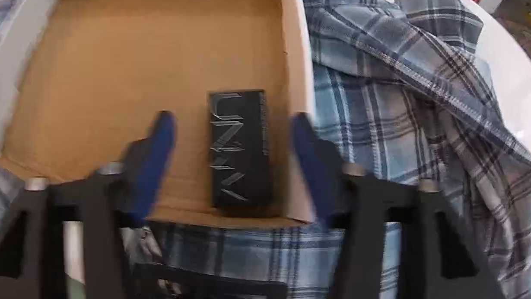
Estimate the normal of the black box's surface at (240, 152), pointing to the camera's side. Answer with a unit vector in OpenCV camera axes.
[0.05, -0.21, -0.98]

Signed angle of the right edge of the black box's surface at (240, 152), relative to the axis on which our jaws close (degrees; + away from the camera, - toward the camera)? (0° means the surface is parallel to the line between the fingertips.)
-4

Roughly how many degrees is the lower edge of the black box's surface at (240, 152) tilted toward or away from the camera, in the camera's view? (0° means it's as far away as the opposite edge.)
12° toward the camera

